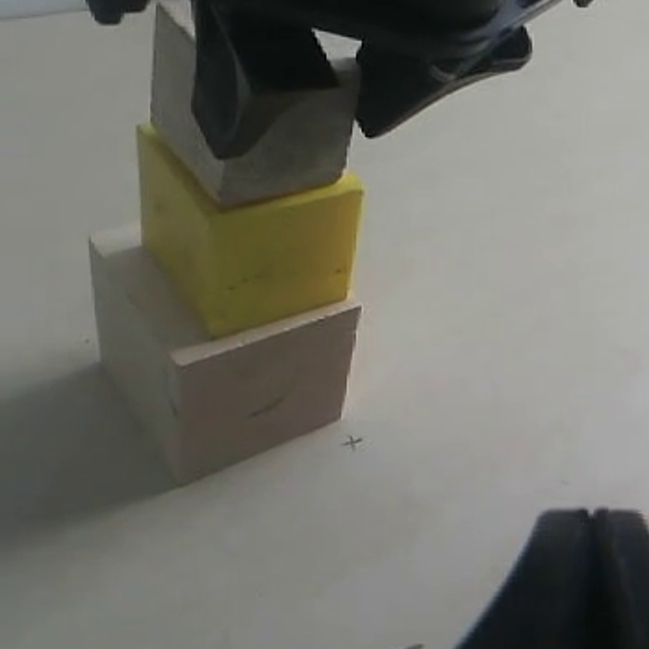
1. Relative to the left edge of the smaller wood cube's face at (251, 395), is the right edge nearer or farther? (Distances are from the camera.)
Farther
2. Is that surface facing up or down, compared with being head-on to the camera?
Down
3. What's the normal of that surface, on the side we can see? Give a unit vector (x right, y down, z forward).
x=0.51, y=0.66, z=-0.56
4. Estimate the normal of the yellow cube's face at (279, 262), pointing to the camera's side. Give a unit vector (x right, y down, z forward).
x=0.47, y=0.66, z=-0.58
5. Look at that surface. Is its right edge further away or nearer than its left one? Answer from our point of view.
Further away
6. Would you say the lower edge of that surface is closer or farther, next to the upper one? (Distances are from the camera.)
Farther
